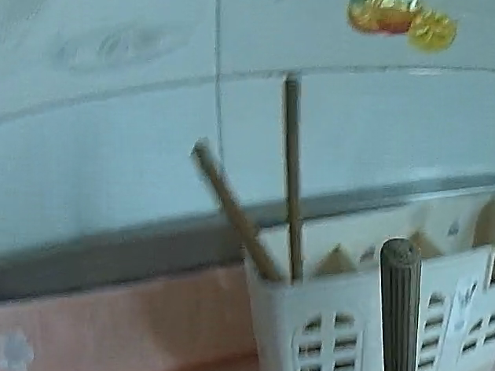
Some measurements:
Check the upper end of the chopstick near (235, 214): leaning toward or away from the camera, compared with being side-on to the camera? toward
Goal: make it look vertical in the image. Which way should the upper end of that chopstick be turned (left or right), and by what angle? turn it 30° right
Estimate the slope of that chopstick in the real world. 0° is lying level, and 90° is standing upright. 65°
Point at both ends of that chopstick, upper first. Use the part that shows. (195, 143) and (277, 284)
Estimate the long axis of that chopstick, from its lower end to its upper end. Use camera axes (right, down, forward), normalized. (-0.36, -0.69, -0.63)
